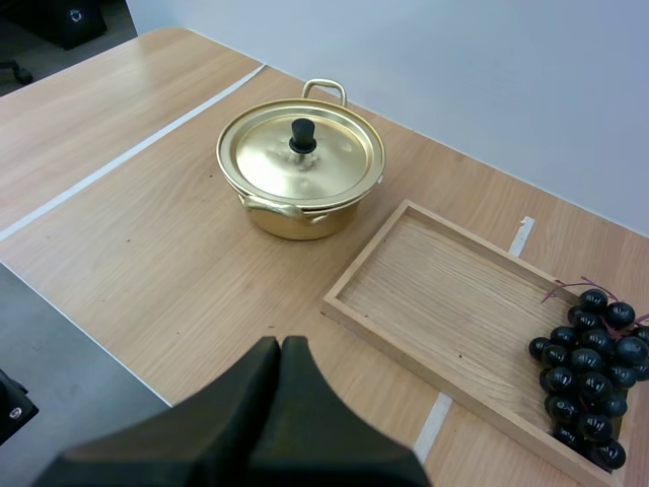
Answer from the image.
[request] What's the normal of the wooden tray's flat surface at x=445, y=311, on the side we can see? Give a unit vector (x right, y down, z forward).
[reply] (0.06, -0.60, -0.80)
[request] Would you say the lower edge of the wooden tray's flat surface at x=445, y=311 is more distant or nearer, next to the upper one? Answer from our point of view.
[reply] Nearer
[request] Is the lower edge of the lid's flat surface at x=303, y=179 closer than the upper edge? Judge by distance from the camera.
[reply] Yes
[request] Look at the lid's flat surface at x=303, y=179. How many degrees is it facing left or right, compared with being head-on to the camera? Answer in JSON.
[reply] {"direction": "right", "degrees": 2}
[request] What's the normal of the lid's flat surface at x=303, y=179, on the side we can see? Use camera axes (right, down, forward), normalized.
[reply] (0.06, -0.62, -0.78)
